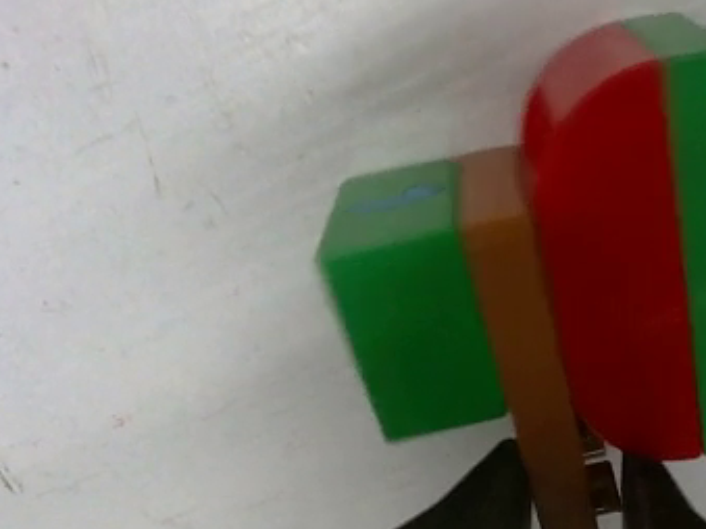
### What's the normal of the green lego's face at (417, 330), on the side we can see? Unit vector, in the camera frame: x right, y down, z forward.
(-0.10, 0.41, -0.90)

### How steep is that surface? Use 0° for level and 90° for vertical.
1°.

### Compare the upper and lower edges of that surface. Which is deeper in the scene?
Lower.

